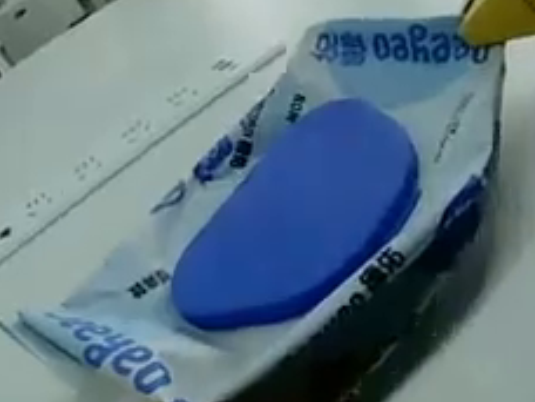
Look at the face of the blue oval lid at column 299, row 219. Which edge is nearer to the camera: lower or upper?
Lower.

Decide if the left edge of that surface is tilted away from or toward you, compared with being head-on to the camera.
Away.

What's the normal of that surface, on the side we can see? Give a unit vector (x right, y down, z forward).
(-0.44, -0.69, -0.57)

